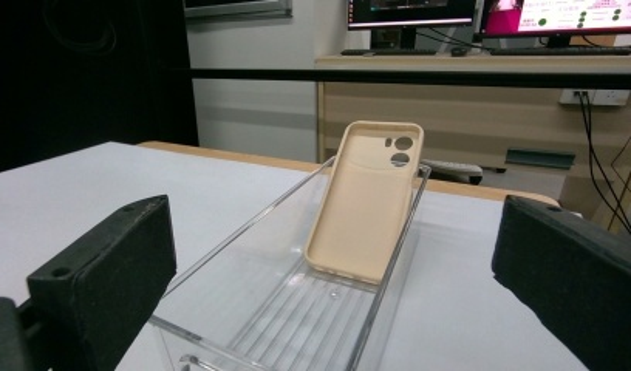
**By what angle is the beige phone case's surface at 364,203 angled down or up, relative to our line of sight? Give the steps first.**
Normal (right, down, forward): x=-0.19, y=-0.58, z=-0.79
Result: up by 33°

